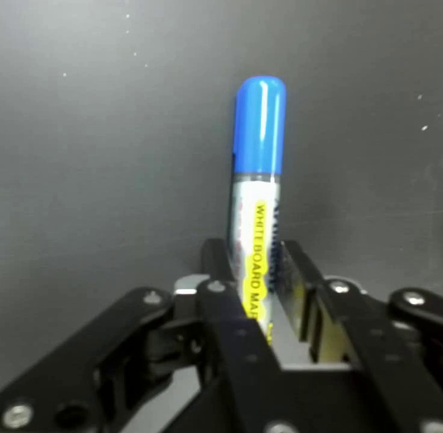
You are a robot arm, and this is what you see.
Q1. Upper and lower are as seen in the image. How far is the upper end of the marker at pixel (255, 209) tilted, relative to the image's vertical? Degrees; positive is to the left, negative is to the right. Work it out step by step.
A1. Ends: upper (258, 76); lower (252, 340)
Result: -1

